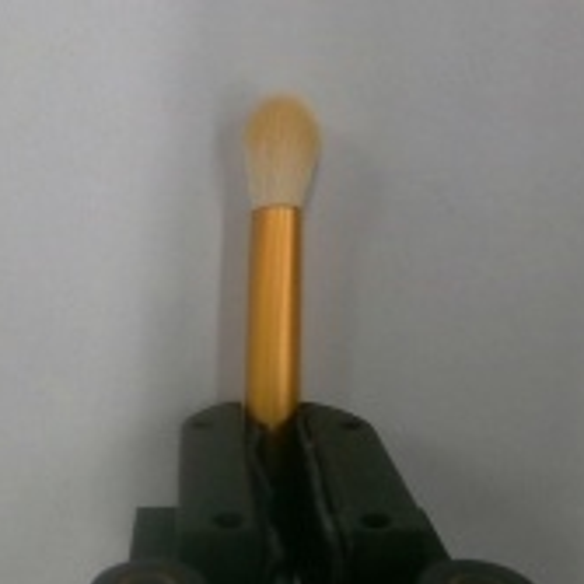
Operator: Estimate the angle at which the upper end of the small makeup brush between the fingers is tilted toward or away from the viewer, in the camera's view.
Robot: Away by 2 degrees
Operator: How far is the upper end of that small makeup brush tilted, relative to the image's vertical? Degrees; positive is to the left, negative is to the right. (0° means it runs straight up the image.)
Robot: -3
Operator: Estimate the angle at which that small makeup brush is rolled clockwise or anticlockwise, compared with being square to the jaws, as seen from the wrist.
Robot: Clockwise by 2 degrees
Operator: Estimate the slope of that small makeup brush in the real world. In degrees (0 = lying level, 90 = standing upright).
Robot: 1 degree
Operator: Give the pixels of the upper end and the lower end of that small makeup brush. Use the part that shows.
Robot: (283,96) and (268,435)
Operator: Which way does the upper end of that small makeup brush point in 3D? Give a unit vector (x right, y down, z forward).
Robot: [0.04, -1.00, 0.01]
